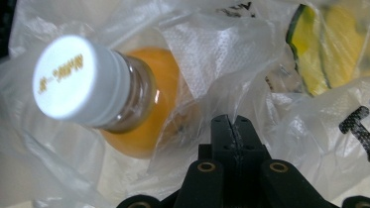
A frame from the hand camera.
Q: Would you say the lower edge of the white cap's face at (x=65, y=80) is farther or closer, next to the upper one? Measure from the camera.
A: Closer
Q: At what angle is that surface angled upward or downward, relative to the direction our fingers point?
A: Upward by 25 degrees
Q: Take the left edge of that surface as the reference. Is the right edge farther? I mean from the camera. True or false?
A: False
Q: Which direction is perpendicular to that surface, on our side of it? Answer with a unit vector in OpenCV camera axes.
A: (-0.40, -0.19, -0.90)
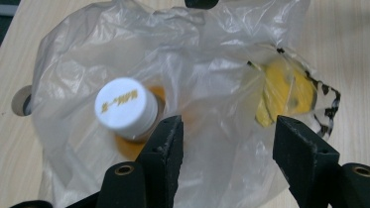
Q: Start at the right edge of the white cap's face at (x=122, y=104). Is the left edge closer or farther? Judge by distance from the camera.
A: Farther
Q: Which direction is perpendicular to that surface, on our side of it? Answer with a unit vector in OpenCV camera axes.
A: (-0.17, -0.35, -0.92)
